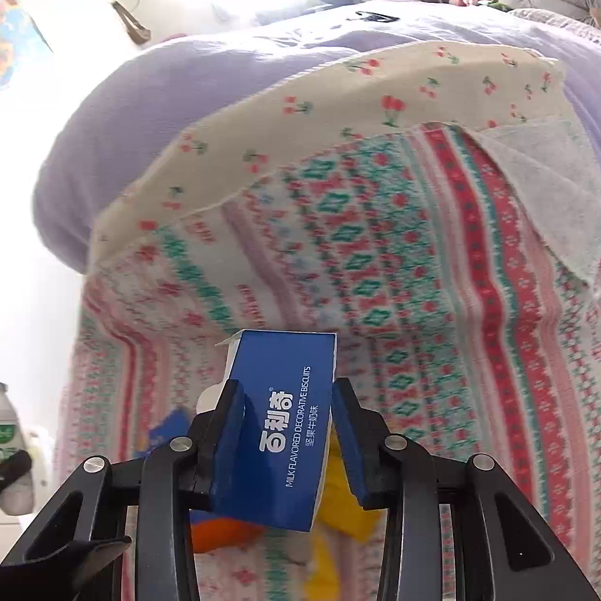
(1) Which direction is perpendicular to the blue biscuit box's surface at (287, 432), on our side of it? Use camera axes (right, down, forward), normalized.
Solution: [-0.07, -0.65, -0.76]
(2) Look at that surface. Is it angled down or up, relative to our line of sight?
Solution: up
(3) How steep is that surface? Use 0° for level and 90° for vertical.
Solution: 16°
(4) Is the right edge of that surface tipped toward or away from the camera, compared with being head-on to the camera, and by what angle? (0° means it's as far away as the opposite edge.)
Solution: toward by 6°
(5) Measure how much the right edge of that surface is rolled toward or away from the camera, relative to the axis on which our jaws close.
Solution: toward by 6°
